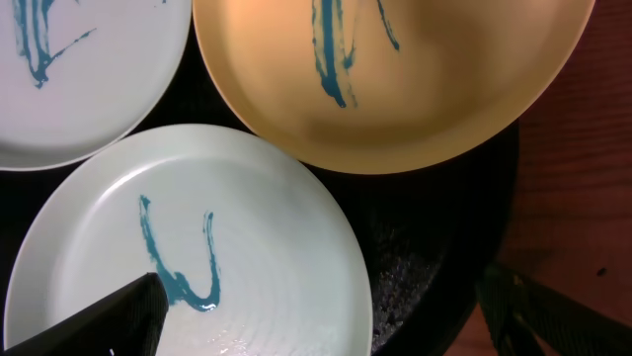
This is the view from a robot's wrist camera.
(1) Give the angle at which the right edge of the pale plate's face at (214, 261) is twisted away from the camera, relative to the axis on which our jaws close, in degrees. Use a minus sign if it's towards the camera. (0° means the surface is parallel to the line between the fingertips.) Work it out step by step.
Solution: Normal (right, down, forward): [-0.06, -0.04, -1.00]
Line between the fingertips: [1.00, 0.01, 0.00]
Result: -3
